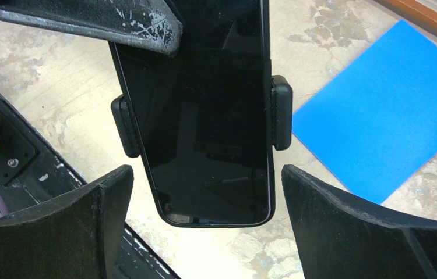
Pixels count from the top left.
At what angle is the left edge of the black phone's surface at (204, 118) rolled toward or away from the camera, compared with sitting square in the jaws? 5° away from the camera
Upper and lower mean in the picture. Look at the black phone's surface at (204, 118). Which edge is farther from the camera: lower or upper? the lower edge
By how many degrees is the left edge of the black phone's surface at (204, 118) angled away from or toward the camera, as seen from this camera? 7° away from the camera
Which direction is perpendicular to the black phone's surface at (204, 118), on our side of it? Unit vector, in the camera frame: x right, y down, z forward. x=-0.07, y=0.44, z=-0.90
